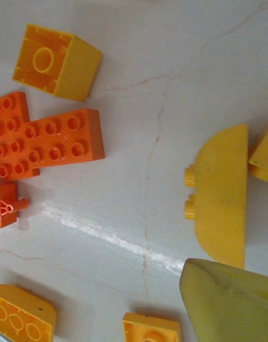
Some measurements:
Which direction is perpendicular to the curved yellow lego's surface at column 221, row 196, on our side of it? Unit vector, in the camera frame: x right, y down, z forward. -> x=-0.27, y=0.11, z=-0.96
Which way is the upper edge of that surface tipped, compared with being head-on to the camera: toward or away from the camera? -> toward
